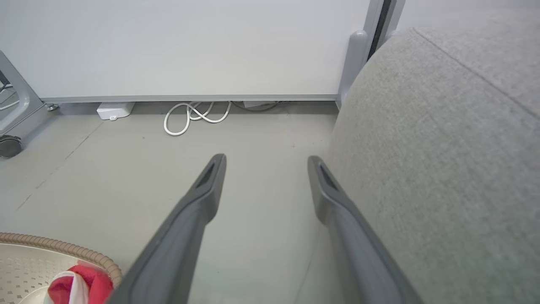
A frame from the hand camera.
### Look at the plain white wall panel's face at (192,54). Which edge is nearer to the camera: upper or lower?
Upper

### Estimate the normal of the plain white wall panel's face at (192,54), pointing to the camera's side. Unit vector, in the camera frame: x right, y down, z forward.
(-0.04, 0.72, -0.69)

